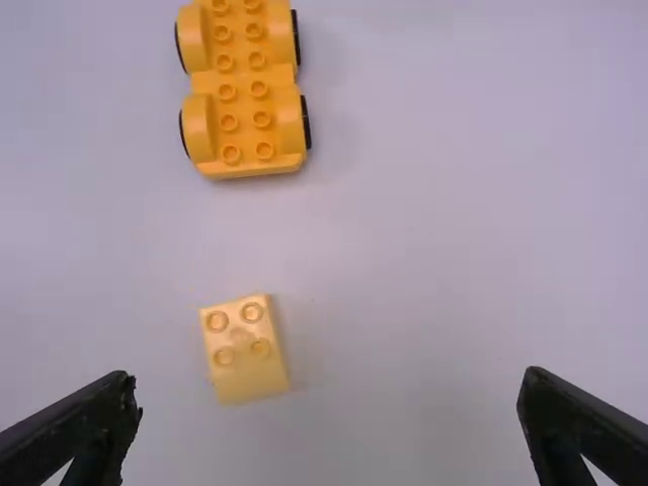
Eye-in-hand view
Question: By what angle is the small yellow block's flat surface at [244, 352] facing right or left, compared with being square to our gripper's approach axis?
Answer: right by 3 degrees

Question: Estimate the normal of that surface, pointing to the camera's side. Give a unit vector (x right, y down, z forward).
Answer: (0.03, -0.11, -0.99)

